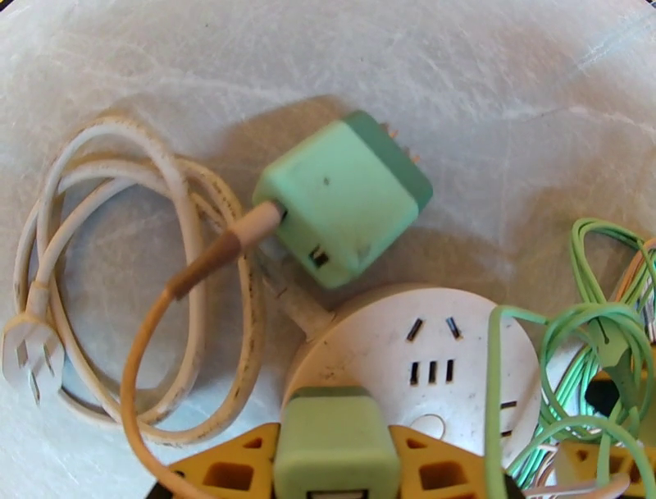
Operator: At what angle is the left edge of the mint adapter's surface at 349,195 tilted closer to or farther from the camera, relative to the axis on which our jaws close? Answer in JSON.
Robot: {"direction": "closer", "degrees": 9}
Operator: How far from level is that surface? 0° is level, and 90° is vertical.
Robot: 6 deg
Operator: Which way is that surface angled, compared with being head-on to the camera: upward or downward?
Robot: Up
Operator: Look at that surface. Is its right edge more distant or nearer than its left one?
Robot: More distant
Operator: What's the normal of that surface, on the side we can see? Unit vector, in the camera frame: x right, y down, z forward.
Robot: [0.17, -0.10, -0.98]
